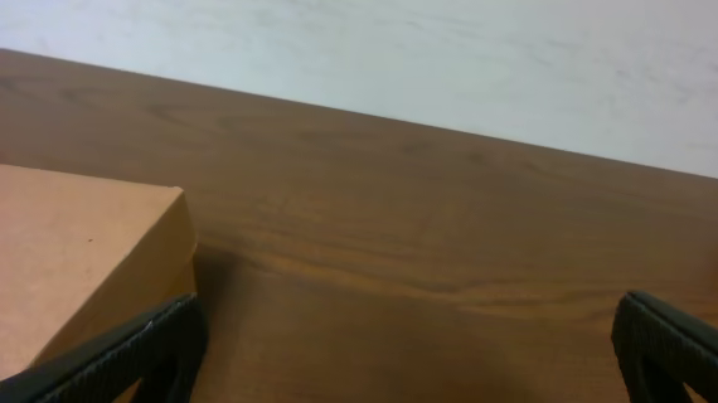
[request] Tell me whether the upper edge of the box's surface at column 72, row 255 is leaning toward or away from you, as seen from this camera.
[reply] Away
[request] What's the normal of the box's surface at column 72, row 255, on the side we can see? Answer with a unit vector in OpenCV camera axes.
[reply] [0.10, -0.83, -0.56]
